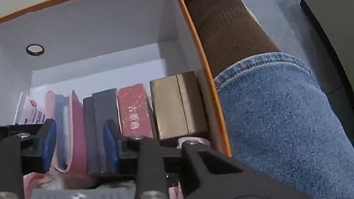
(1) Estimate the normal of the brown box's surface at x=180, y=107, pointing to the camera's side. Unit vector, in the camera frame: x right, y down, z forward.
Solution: (0.10, -0.46, -0.88)
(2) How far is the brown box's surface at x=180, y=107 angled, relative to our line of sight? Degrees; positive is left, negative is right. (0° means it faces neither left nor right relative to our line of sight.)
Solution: -7
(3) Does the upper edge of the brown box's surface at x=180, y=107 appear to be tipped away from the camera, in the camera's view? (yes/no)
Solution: yes
